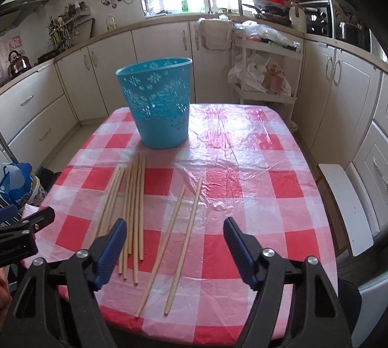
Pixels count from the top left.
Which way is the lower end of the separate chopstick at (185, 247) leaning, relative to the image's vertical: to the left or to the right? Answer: To the left
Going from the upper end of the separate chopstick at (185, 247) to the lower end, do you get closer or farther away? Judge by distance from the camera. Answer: Closer
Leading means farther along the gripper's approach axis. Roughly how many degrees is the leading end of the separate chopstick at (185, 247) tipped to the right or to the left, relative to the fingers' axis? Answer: To the right by 17°
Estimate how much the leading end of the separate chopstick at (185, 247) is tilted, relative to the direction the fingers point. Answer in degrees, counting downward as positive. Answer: -34
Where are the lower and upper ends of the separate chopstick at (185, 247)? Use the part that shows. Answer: (165, 315) and (201, 176)
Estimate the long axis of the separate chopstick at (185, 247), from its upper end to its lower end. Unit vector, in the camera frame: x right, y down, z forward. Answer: x=-0.18, y=0.70, z=-0.69
